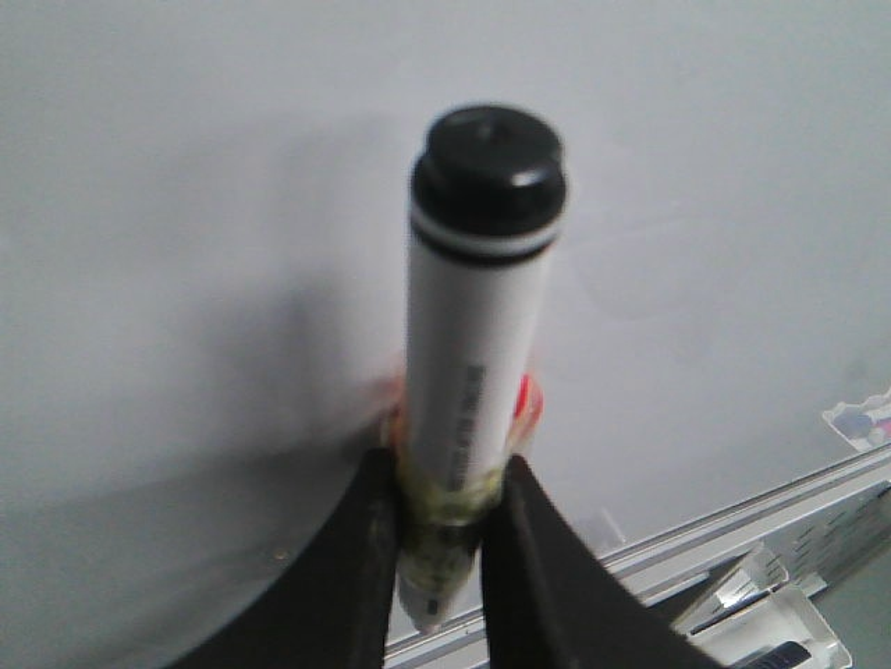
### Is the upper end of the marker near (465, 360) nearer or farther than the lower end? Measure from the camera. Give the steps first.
Ends: upper (498, 106); lower (432, 630)
Axis, lower to upper (right, down, forward): x=0.06, y=-0.69, z=-0.72
Result: nearer

